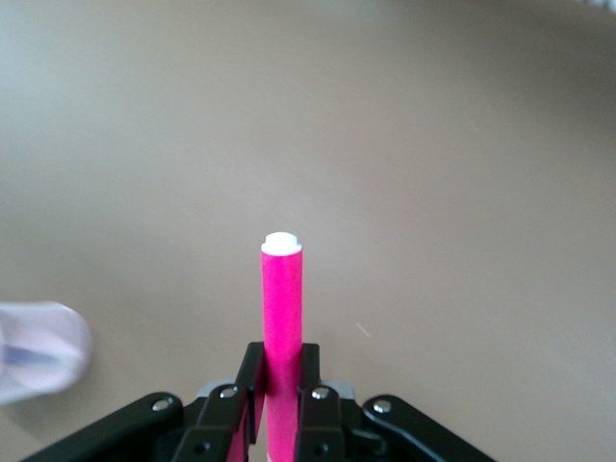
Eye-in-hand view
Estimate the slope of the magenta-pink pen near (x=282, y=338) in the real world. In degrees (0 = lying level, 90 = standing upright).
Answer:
26 degrees
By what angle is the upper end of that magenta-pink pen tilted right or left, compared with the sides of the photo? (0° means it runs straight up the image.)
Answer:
0 degrees
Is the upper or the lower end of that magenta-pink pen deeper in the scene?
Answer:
the lower end
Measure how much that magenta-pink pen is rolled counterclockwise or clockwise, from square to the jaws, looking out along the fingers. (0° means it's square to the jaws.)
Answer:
2 degrees clockwise
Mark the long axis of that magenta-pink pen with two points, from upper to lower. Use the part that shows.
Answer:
(x=282, y=232) and (x=283, y=461)
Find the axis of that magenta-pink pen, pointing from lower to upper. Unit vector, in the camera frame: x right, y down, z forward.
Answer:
(0.02, -0.97, -0.24)
